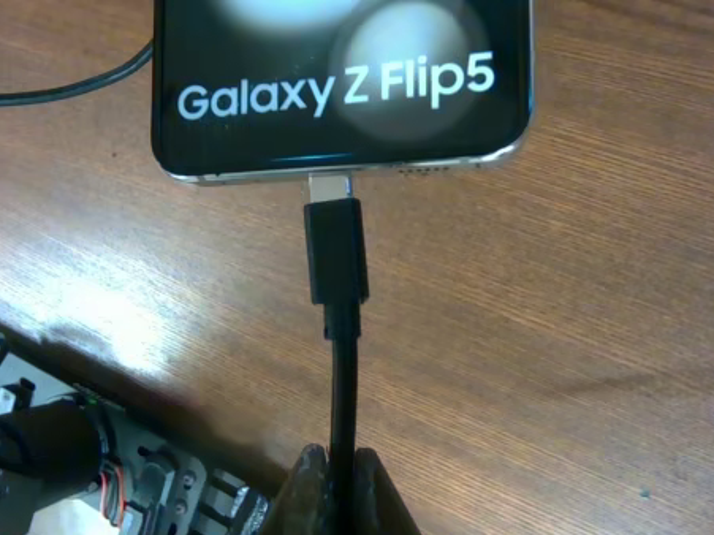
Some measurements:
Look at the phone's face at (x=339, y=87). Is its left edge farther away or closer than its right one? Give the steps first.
Normal (right, down, forward): x=-0.18, y=-0.04, z=-0.98
Result: Farther away
